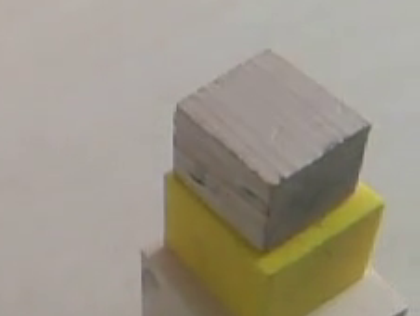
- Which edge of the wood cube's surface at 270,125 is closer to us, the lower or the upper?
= Lower.
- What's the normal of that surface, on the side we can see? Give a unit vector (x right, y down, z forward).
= [0.05, -0.59, -0.80]
